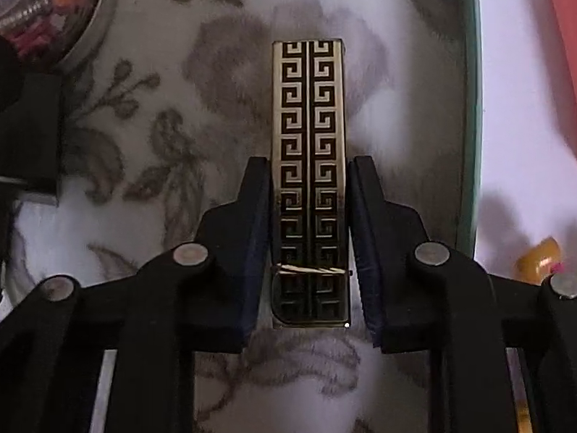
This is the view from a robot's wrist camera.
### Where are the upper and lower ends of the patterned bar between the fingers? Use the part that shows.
305,39 and 311,328

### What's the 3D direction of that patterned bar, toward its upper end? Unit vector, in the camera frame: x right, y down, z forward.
x=-0.01, y=-1.00, z=0.00

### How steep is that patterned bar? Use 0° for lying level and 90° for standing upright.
0 deg

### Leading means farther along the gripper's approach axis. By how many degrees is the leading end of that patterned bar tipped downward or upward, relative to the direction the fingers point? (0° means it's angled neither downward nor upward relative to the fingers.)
54 deg upward

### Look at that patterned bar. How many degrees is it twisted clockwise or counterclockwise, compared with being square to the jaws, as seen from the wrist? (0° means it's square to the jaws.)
1 deg counterclockwise

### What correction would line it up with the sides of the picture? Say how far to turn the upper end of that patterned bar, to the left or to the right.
Turn it 1 deg to the right

